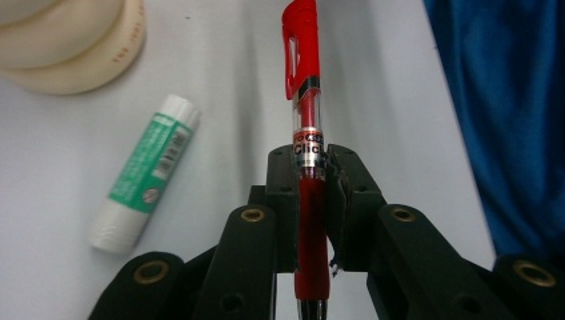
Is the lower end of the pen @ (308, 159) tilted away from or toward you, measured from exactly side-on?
toward me
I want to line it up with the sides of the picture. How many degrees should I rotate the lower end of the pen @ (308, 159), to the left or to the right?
turn it 3 deg to the left
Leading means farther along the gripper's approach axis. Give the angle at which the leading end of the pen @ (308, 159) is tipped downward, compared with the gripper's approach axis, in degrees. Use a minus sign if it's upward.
-62
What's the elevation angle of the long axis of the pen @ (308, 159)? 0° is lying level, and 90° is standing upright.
1 deg
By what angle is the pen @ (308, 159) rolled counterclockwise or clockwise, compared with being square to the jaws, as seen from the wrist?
2 deg counterclockwise
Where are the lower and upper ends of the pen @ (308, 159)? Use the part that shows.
(315, 319) and (301, 0)
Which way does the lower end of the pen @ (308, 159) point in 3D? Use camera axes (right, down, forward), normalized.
x=0.03, y=0.98, z=-0.19
